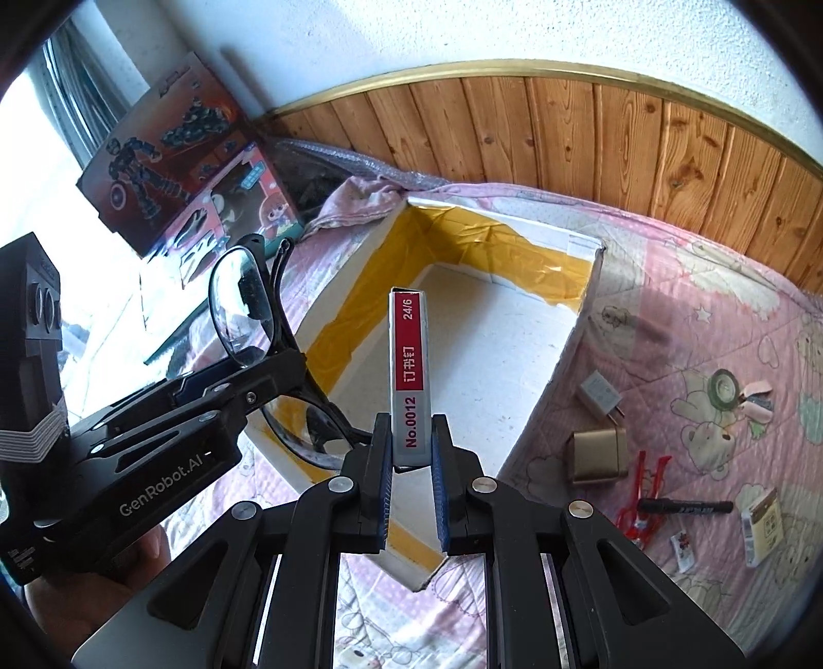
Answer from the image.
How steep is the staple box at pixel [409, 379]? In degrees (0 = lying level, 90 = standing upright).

12°.

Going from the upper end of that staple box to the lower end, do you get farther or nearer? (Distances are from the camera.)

Nearer.

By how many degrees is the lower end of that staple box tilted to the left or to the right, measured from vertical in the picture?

2° right.

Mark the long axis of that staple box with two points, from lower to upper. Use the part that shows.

[412, 472] and [406, 286]

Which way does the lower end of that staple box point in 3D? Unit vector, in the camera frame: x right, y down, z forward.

x=0.04, y=0.94, z=-0.33

